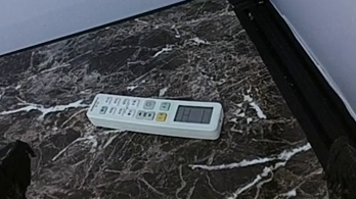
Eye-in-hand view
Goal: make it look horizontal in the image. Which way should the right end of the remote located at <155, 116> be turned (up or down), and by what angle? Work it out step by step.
Ends: right <222, 121>; left <88, 109>
Result: Turn it 5 deg up.

